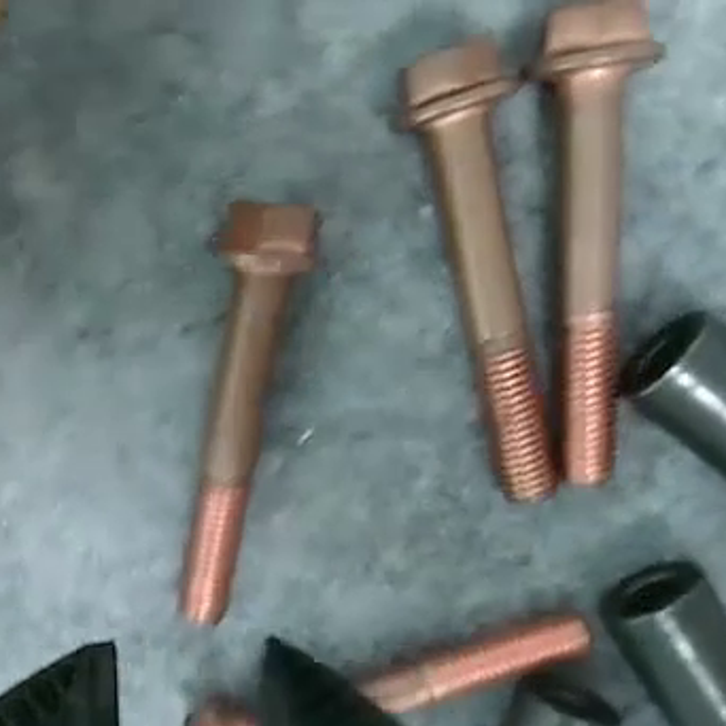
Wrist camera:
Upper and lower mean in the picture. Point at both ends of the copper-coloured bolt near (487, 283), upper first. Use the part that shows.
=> (437, 50) and (533, 500)
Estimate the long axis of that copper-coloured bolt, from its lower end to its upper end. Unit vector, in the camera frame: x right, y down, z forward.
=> [-0.25, -0.95, -0.17]
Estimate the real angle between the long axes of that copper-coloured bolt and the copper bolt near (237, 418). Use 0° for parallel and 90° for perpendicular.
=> 26 degrees
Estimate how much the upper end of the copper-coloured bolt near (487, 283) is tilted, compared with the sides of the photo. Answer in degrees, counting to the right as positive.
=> -12
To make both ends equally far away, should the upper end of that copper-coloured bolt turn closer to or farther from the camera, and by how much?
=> turn it 8 degrees farther from the camera
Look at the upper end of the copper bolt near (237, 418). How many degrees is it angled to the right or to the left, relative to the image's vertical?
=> 10 degrees right
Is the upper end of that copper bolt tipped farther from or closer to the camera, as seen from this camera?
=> closer
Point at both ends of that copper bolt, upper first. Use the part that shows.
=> (277, 201) and (199, 623)
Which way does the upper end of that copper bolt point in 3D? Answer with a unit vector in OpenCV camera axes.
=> [0.20, -0.97, -0.13]
